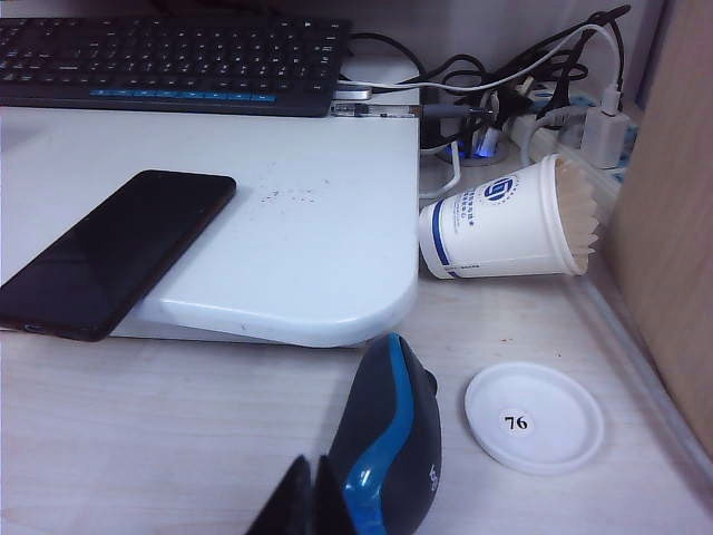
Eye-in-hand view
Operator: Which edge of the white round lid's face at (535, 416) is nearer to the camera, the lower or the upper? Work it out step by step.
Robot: Normal (right, down, forward): (-0.02, -0.78, -0.63)
Result: The lower edge
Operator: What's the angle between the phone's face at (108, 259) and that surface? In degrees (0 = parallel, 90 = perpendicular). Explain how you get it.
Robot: Normal (right, down, forward): (-0.05, -0.80, -0.60)
Other normal: (-0.02, -0.78, -0.63)
Result: 3 deg
